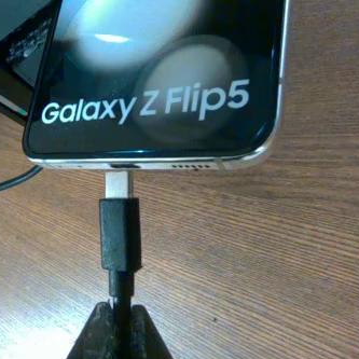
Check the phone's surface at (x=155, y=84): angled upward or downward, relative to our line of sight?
Upward.
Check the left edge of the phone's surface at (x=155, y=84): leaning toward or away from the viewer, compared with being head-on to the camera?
Away from the viewer.
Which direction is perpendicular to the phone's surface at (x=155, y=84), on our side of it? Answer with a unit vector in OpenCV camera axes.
x=-0.31, y=-0.28, z=-0.91
